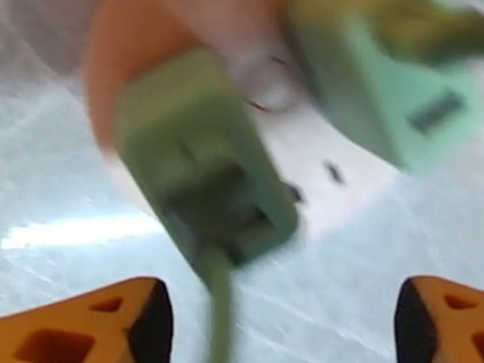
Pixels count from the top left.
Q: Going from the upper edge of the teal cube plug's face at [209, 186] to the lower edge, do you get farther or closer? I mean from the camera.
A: Farther.
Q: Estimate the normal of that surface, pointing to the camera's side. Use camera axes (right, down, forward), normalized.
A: x=0.16, y=0.23, z=-0.96
